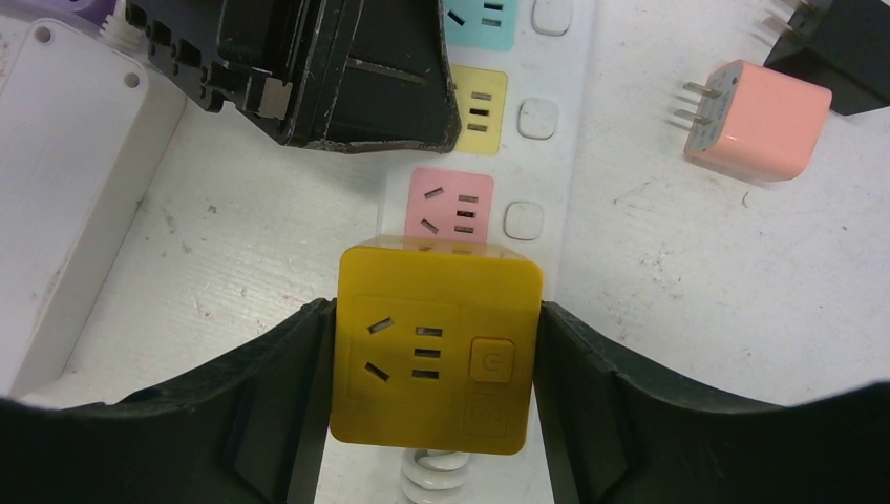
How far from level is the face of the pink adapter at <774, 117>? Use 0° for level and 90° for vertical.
1°

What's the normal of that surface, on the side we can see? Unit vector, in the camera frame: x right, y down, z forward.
(0.02, 0.10, -1.00)

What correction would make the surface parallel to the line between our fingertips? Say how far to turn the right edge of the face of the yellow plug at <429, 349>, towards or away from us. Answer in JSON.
{"turn": "towards", "degrees": 1}

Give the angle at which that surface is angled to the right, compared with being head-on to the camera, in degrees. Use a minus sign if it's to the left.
0

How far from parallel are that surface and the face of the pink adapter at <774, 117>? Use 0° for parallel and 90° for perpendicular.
1°

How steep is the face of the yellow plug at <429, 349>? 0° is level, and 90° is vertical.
1°

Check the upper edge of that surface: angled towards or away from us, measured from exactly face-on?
towards

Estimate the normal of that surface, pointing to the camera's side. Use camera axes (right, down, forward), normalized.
(0.03, 0.09, -1.00)

